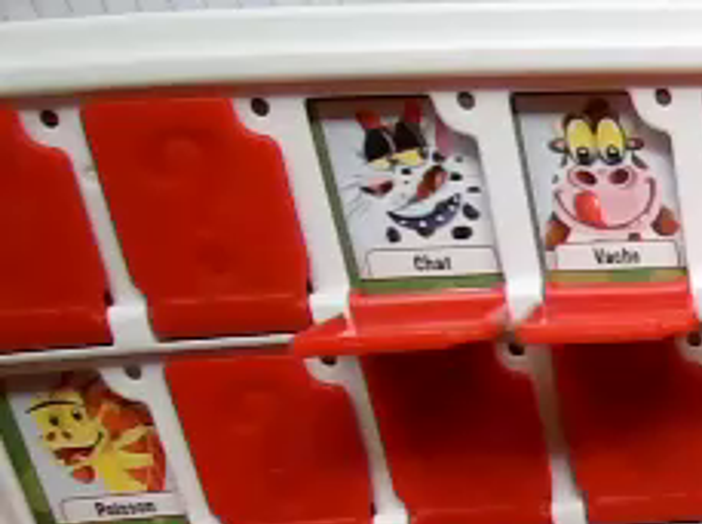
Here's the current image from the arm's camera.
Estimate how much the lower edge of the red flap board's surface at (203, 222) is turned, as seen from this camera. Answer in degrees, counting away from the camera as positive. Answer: 8
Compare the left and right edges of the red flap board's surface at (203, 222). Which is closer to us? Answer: right
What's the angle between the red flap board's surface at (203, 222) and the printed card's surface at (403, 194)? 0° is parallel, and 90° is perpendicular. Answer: 3°
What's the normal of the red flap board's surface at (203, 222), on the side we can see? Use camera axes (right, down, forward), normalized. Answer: [-0.25, 0.14, -0.96]
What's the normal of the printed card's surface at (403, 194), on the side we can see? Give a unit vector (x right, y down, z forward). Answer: [-0.30, 0.15, -0.94]
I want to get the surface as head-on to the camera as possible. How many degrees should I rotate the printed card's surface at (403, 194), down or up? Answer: turn it 5° up
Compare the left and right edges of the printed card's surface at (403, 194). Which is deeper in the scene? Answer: left
